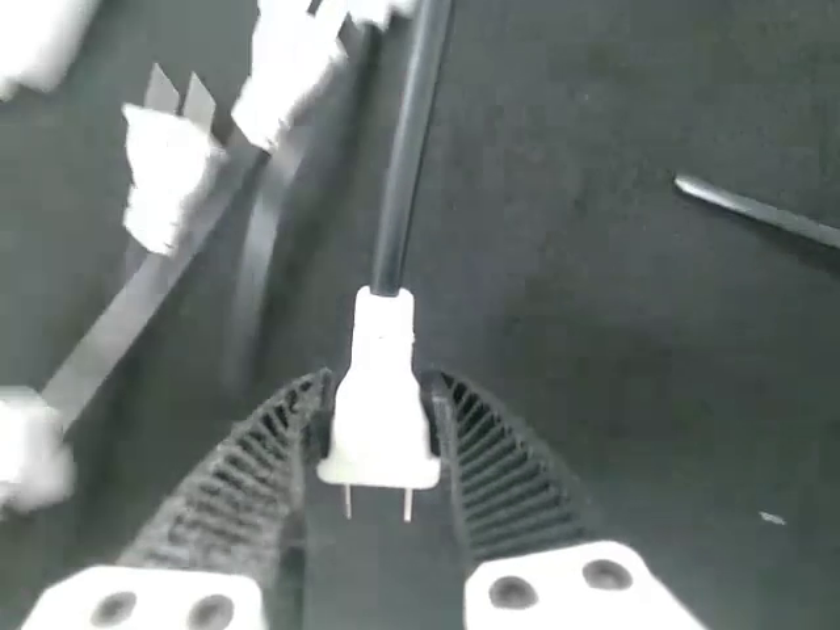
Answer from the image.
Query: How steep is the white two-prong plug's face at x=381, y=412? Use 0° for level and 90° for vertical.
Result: 14°.
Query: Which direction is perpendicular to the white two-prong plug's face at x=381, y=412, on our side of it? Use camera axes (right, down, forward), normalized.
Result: [0.01, -0.27, -0.96]
